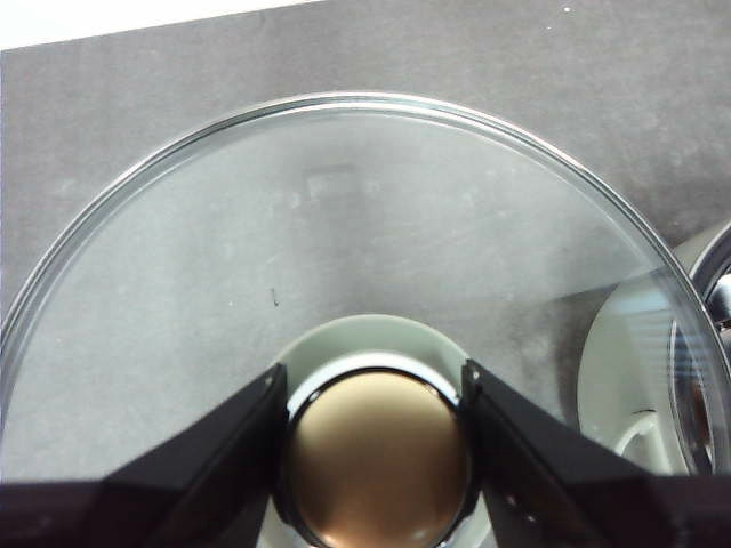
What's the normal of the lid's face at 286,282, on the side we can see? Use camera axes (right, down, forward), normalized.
x=-0.02, y=-0.31, z=-0.95
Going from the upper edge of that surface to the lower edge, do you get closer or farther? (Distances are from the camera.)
Closer.
